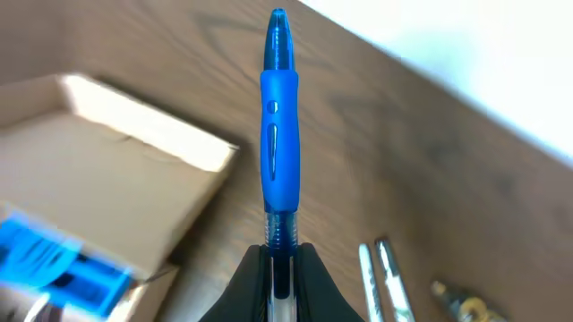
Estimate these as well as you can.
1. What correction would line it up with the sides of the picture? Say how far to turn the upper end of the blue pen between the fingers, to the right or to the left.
Turn it 1 degree to the right
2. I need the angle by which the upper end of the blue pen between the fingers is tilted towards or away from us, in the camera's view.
8 degrees towards us
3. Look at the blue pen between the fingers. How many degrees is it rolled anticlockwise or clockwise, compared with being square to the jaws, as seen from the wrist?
1 degree anticlockwise
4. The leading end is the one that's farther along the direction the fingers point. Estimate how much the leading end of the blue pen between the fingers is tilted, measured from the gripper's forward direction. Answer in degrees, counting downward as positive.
-71
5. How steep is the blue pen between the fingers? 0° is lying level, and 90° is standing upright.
19 degrees
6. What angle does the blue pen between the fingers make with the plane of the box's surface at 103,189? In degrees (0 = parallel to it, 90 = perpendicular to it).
55 degrees
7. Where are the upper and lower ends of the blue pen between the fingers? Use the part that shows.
279,8 and 283,320
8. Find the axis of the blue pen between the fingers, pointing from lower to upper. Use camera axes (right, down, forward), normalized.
(-0.01, -1.00, -0.10)
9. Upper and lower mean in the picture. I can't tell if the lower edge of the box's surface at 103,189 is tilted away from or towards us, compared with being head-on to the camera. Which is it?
Towards us
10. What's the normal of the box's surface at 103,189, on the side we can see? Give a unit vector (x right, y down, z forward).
(0.33, -0.77, -0.54)
